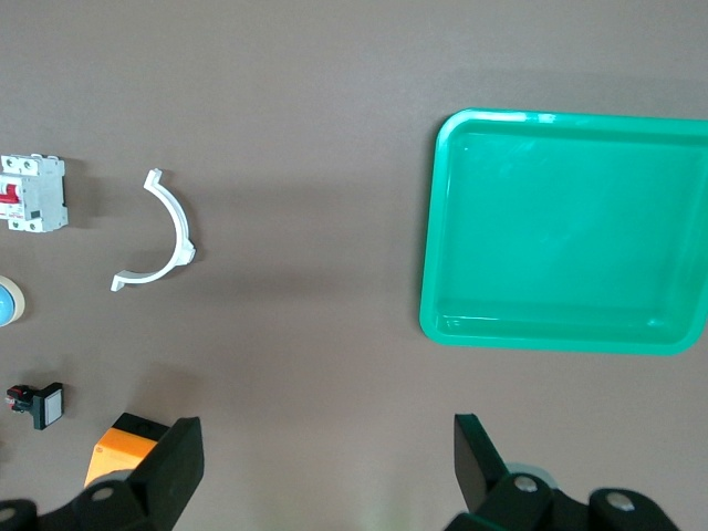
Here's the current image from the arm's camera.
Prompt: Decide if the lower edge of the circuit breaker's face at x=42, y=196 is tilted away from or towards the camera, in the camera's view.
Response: away

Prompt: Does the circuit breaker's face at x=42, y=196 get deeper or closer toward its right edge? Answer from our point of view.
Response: deeper

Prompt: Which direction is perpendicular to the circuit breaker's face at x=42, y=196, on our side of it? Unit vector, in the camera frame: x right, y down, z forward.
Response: x=0.99, y=0.13, z=0.00

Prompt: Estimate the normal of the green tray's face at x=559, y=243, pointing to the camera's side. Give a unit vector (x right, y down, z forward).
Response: x=-0.02, y=0.28, z=-0.96

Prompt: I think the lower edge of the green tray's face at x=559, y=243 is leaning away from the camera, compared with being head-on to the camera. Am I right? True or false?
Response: true

